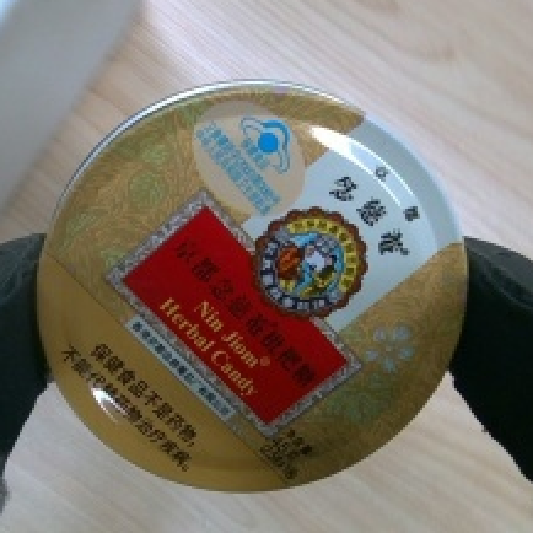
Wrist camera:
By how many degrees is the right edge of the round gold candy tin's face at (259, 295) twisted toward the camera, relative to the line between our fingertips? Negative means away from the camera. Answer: -1
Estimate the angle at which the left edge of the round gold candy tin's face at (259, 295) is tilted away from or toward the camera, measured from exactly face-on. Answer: 7 degrees toward the camera
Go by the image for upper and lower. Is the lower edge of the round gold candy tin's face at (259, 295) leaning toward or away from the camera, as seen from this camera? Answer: Away from the camera
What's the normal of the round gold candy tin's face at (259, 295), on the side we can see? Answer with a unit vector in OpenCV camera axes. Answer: x=0.14, y=0.25, z=-0.96
